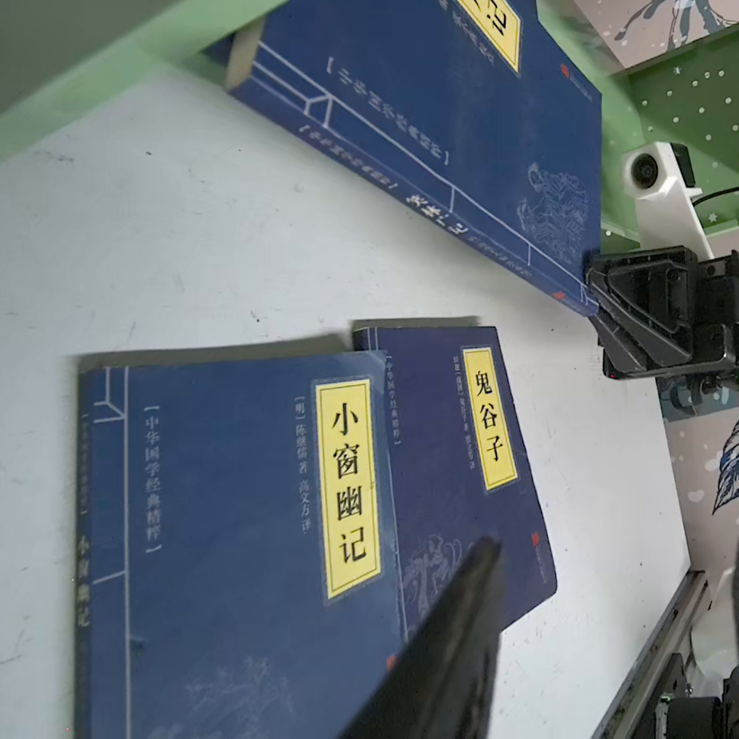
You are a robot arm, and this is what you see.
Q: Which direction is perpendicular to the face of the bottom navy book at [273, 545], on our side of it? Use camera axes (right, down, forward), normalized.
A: x=0.69, y=-0.17, z=-0.70
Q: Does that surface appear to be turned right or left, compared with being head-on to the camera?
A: Right.
